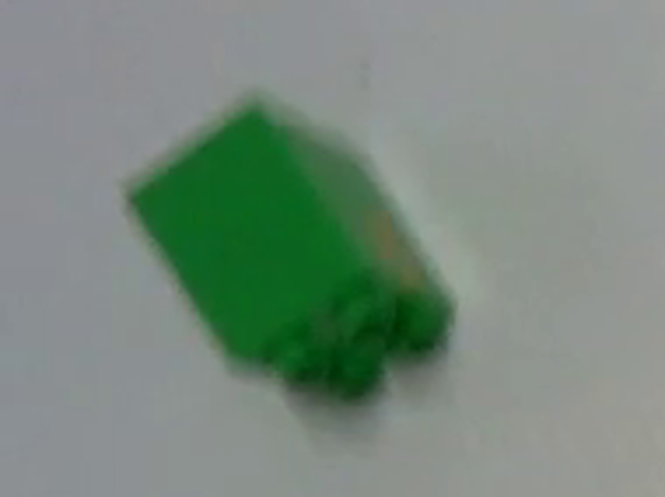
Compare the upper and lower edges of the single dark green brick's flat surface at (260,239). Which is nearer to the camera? lower
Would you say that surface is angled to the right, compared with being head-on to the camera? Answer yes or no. no
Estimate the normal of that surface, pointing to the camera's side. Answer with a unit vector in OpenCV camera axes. [-0.52, -0.22, -0.83]
